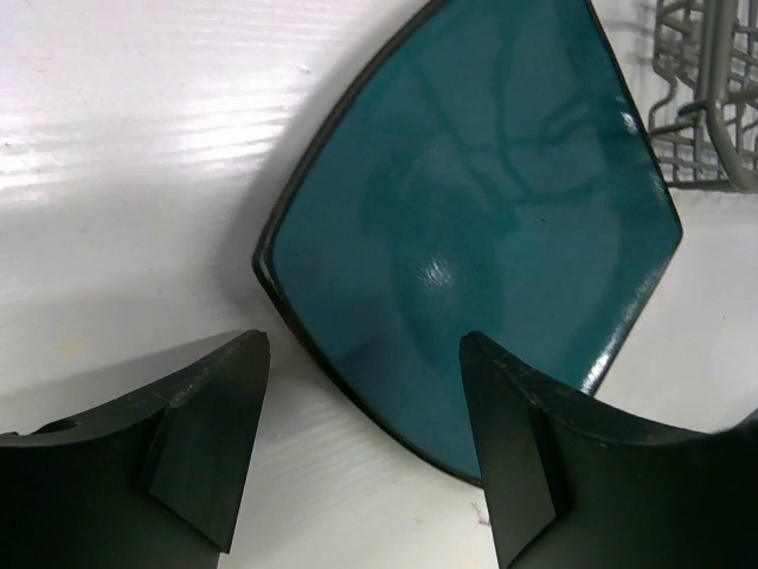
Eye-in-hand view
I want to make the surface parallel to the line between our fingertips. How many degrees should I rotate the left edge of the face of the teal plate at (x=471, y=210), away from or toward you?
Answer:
turn it 32 degrees away from me
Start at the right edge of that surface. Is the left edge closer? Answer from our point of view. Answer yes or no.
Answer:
yes
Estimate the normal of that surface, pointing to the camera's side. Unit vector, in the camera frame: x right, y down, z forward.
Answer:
[0.53, 0.12, -0.84]
